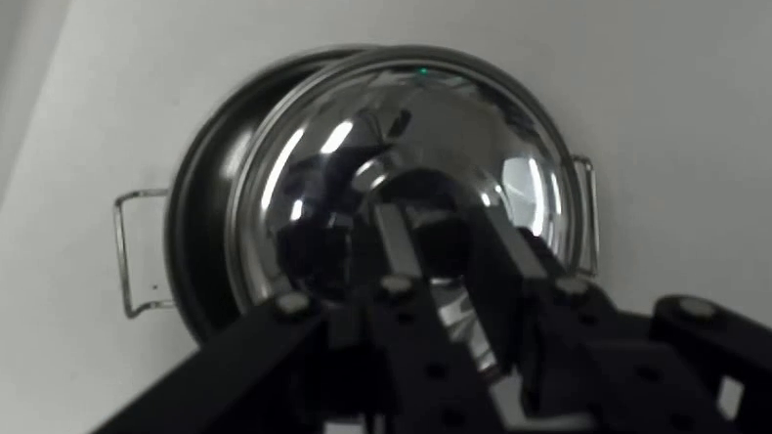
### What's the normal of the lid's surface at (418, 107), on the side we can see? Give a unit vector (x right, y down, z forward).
[0.20, 0.07, -0.98]

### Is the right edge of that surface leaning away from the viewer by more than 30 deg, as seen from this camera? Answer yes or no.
No

